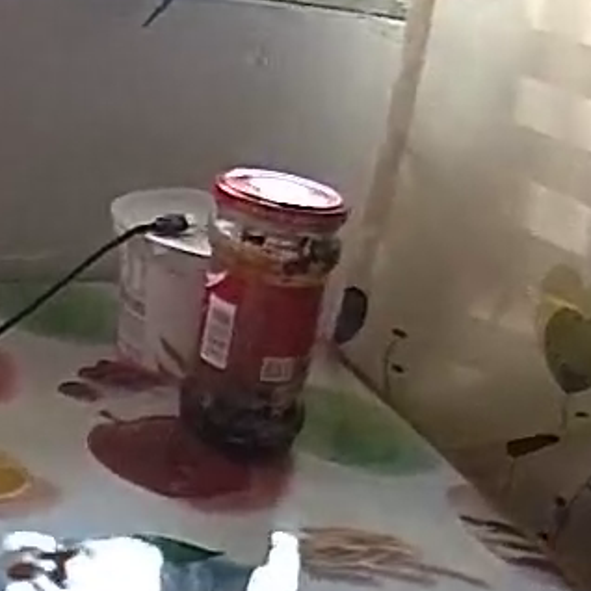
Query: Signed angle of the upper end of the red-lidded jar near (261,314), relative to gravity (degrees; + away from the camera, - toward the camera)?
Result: 0
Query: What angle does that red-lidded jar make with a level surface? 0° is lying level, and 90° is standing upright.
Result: 89°
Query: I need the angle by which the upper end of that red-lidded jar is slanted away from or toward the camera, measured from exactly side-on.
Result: toward by 22°
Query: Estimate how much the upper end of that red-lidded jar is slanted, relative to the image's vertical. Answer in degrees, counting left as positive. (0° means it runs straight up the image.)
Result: -12
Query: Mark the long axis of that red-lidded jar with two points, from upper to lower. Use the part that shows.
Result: (289,173) and (230,454)
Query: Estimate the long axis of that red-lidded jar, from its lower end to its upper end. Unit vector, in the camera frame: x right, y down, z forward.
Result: (0.22, -0.91, -0.34)
